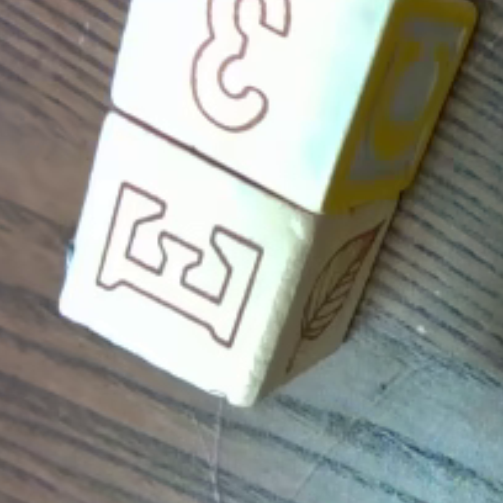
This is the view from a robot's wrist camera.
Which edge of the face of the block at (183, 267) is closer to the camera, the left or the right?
The right edge.
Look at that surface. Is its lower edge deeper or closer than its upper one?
Deeper.
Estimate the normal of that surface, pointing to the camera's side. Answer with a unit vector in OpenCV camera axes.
x=-0.50, y=0.19, z=-0.84
